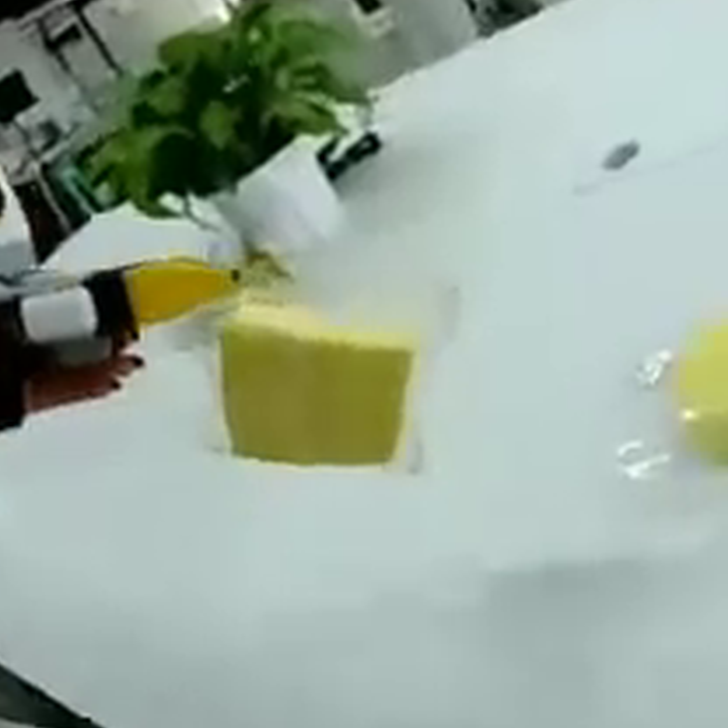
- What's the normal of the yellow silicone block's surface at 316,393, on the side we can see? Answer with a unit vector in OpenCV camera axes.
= x=-0.16, y=0.21, z=-0.96
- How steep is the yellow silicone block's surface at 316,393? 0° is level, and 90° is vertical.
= 65°.
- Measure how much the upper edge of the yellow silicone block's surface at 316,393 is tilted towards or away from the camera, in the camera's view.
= 15° towards.
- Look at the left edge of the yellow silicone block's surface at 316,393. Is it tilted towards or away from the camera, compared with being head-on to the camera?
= Away.
